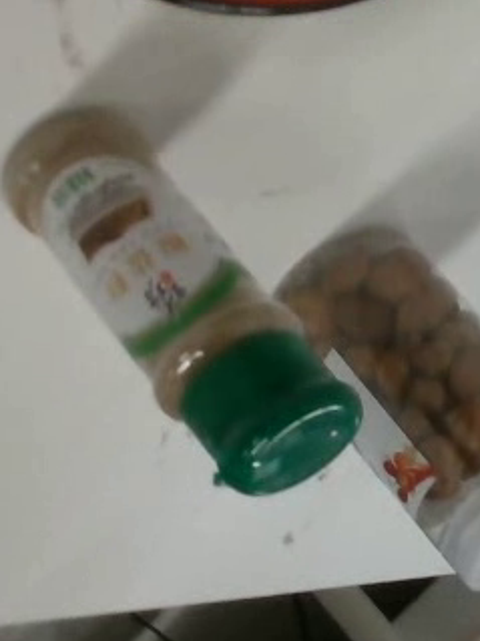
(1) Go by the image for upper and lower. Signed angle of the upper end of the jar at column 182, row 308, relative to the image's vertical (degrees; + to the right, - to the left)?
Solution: -38
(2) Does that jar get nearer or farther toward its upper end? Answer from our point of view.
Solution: farther
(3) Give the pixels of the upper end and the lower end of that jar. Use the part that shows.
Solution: column 38, row 124 and column 313, row 473
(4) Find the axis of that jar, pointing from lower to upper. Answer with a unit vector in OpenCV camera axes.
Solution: (-0.52, -0.69, 0.51)
